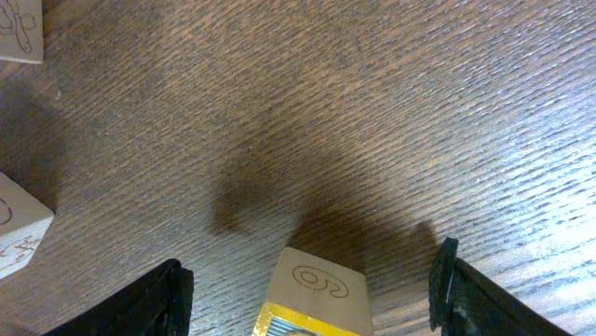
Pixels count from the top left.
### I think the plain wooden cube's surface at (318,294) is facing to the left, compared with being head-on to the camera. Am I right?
No.

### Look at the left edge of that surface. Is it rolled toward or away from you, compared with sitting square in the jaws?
Toward me.

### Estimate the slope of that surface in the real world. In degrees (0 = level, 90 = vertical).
89°.

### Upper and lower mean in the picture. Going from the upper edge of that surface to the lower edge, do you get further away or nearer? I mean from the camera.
Nearer.

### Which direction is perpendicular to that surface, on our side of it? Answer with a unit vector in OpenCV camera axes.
[0.33, -0.91, -0.26]

